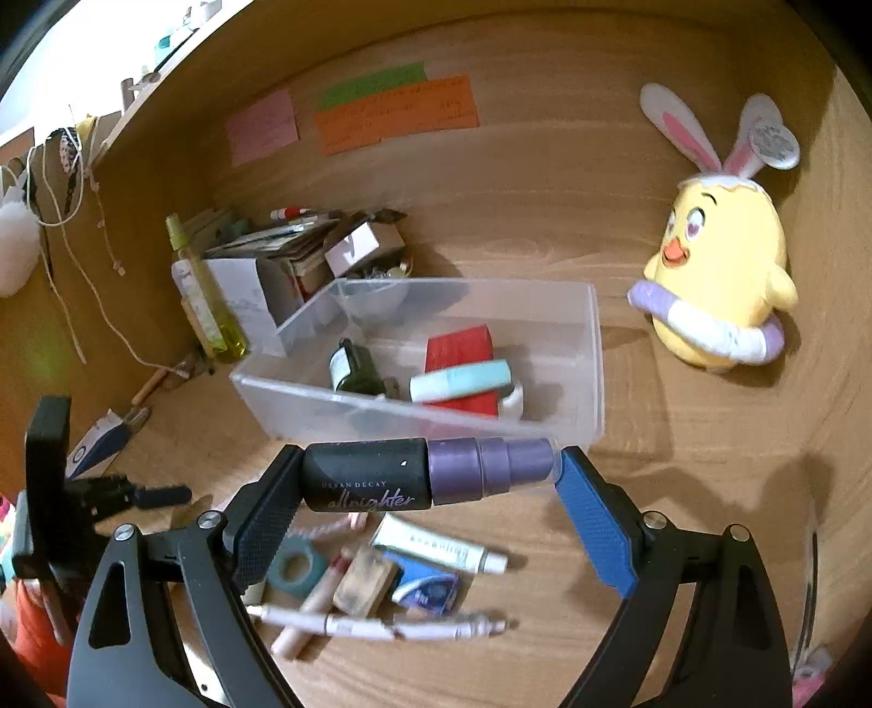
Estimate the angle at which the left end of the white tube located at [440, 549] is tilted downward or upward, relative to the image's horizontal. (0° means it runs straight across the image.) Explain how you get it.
Ends: left [376, 526]; right [506, 568]
Result: 18 deg up
